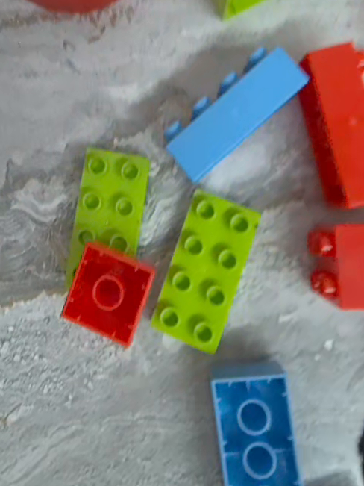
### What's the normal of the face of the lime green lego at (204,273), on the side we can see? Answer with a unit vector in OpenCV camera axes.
(0.01, 0.04, -1.00)

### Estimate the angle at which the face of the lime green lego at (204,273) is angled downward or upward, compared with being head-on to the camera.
5° down

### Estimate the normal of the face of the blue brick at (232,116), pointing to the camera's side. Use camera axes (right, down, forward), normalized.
(-0.01, 0.05, -1.00)

